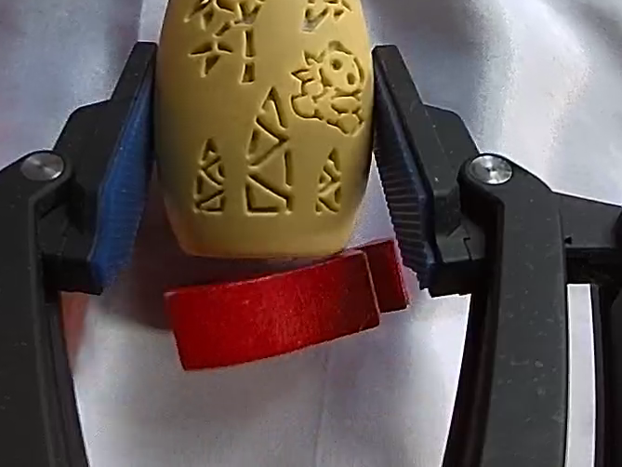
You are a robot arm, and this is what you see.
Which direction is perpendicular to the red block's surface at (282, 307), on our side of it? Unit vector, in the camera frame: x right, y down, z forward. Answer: x=0.25, y=-0.06, z=-0.97
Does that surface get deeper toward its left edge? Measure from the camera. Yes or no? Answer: no
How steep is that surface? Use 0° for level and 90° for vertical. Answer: 4 deg
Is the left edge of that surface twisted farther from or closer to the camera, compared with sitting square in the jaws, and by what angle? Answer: closer by 10 deg
